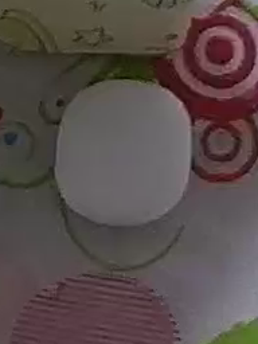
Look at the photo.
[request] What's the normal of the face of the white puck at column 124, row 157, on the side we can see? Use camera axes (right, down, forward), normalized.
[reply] (0.02, -0.25, -0.97)
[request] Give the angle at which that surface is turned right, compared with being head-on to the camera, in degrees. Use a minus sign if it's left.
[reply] 1
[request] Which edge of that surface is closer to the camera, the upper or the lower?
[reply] lower
